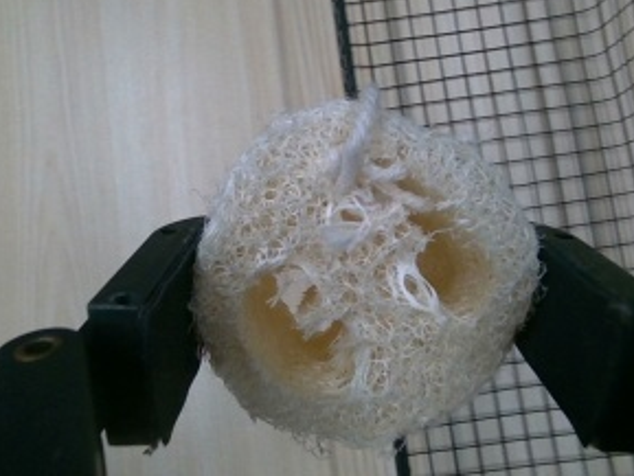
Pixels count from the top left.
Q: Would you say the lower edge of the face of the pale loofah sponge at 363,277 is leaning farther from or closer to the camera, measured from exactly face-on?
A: farther
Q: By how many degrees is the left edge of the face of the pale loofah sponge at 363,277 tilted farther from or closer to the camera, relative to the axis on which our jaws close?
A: farther by 1 degree
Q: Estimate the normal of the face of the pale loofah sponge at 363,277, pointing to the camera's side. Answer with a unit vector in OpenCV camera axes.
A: [0.00, 0.21, -0.98]
